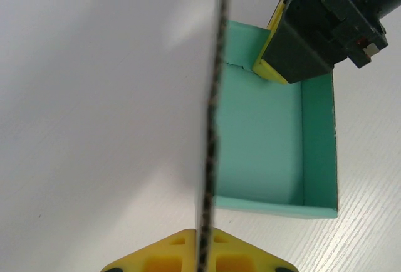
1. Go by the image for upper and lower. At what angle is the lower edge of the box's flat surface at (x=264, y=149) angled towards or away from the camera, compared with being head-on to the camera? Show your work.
Normal (right, down, forward): (0.12, -0.31, -0.94)
Result: 16 degrees towards the camera
